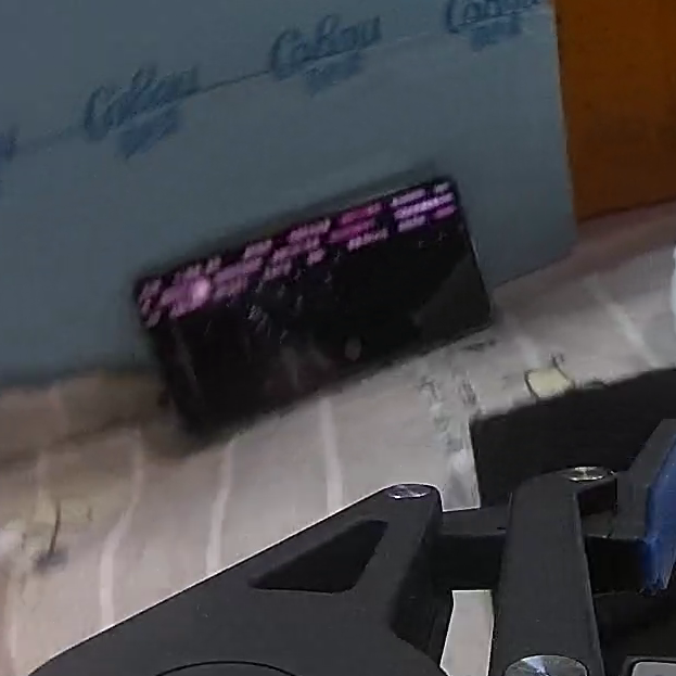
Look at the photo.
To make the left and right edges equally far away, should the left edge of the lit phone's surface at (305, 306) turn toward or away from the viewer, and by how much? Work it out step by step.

Normal (right, down, forward): (0.21, 0.07, -0.98)
Result: Turn it 10° away from the viewer.

